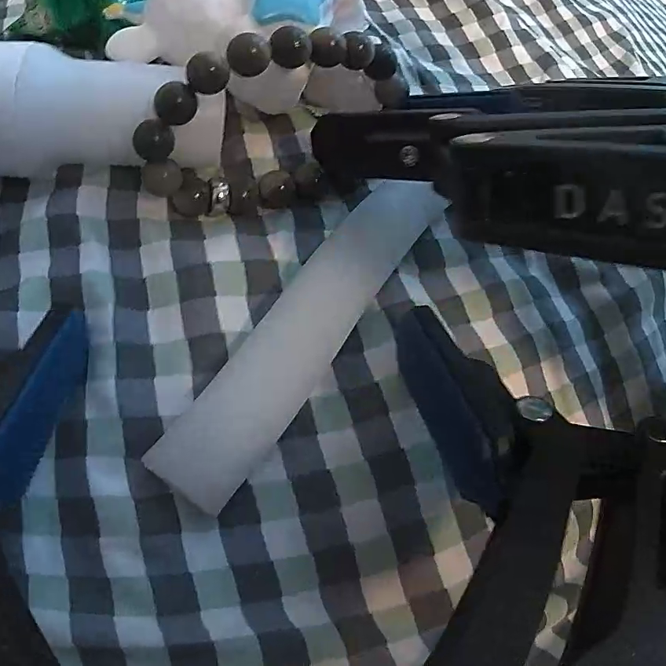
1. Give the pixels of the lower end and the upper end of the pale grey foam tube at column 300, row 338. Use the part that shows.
column 176, row 492 and column 412, row 173
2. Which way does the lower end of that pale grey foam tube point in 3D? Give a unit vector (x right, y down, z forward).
(-0.50, 0.75, -0.43)
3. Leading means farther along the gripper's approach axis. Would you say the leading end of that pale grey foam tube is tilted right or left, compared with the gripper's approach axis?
right
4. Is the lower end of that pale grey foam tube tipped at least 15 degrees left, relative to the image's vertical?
yes
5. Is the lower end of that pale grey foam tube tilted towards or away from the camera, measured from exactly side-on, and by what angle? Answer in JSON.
{"direction": "towards", "degrees": 27}
